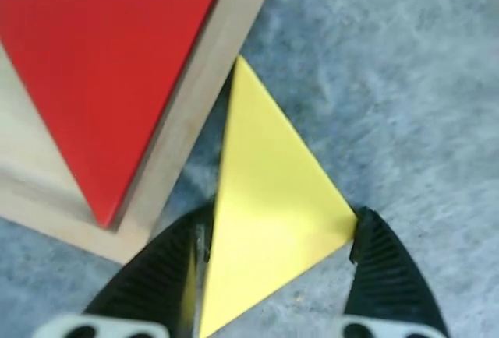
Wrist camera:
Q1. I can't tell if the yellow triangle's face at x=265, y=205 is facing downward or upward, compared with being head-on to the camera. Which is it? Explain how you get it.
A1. Normal (right, down, forward): x=0.01, y=0.37, z=-0.93
Result: down

